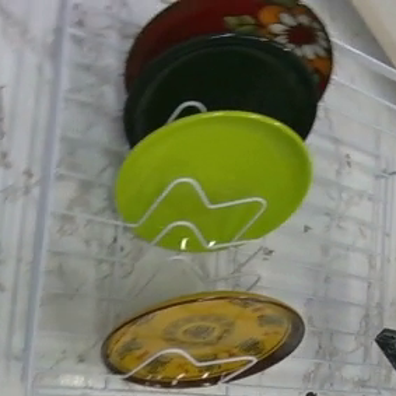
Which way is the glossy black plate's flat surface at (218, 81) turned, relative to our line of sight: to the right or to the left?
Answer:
Right.
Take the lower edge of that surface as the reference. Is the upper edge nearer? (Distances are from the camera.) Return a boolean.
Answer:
True
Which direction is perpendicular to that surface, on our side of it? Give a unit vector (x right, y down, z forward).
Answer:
(0.19, 0.77, -0.61)
